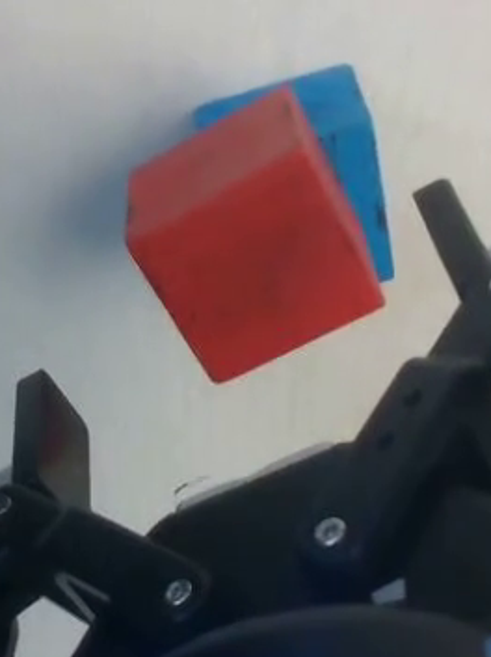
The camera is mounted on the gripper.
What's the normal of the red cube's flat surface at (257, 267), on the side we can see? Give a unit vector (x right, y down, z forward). x=0.05, y=0.49, z=-0.87
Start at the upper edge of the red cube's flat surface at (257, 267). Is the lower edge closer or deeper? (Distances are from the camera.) deeper
